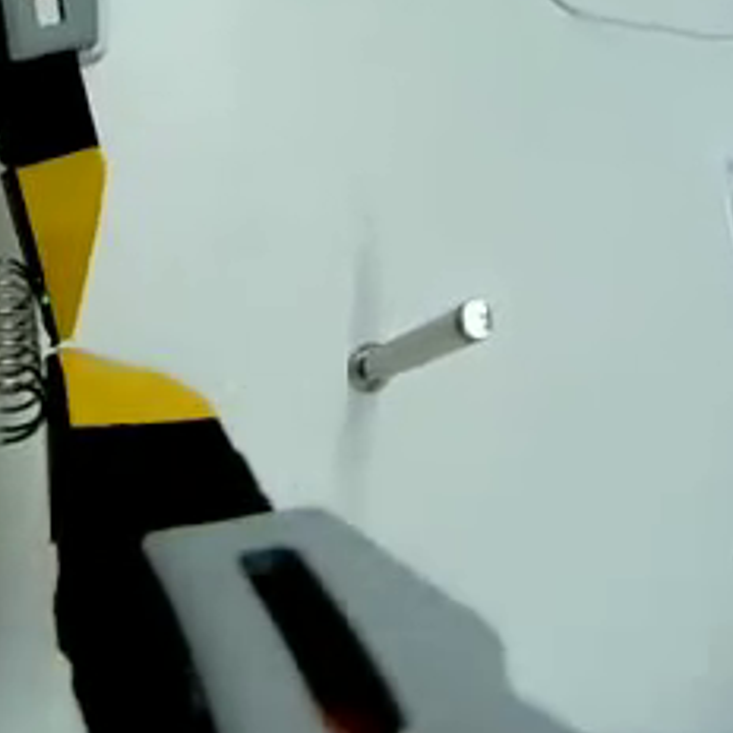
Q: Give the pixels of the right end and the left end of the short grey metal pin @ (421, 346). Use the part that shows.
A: (491, 313) and (349, 375)
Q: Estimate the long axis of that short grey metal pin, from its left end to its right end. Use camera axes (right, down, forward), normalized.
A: [0.53, -0.18, -0.83]
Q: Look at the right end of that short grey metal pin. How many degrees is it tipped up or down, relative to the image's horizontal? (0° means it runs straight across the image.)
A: 24 degrees up
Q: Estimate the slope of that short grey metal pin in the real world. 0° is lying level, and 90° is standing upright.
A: 89 degrees
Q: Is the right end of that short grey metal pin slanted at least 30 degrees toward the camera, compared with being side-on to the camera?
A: yes
